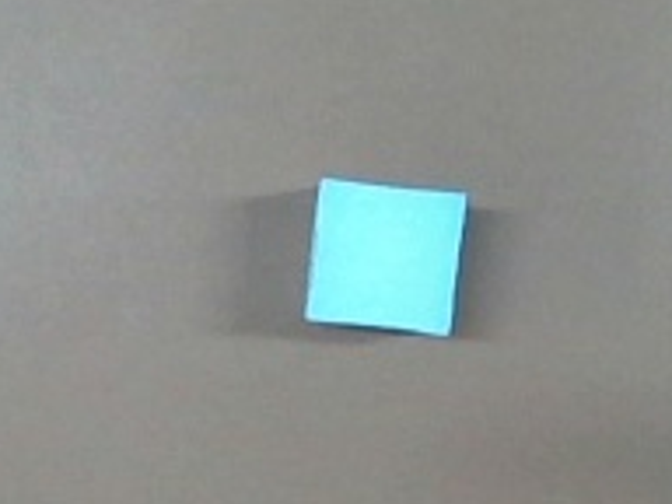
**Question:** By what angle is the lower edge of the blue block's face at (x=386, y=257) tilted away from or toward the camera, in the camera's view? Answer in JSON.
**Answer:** {"direction": "toward", "degrees": 1}

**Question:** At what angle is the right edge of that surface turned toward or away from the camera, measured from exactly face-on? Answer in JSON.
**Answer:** {"direction": "away", "degrees": 7}

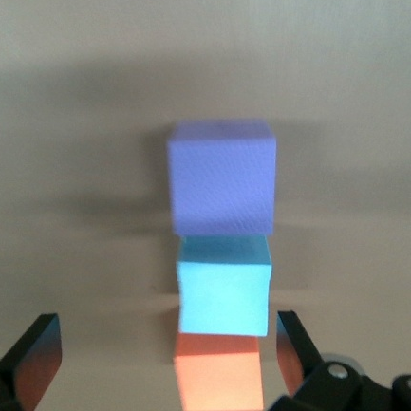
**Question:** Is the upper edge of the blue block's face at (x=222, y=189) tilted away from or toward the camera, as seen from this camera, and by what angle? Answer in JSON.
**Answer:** {"direction": "toward", "degrees": 22}

